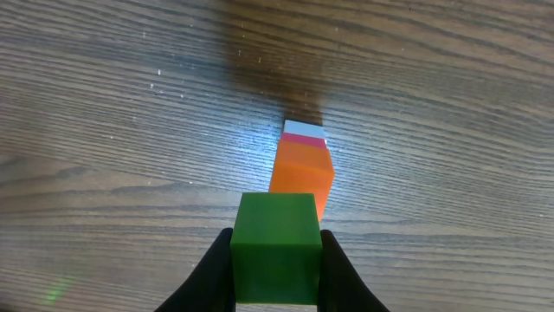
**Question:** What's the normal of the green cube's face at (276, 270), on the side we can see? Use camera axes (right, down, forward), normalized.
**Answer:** [-0.05, 0.27, -0.96]

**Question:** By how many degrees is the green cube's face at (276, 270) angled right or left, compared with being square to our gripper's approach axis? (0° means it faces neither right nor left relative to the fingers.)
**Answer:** 2° left

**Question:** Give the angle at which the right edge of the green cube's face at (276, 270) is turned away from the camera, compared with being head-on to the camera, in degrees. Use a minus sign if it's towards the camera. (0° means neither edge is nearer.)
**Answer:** -4

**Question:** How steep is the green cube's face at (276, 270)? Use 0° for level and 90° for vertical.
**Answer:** 7°

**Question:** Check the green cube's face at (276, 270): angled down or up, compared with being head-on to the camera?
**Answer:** Down

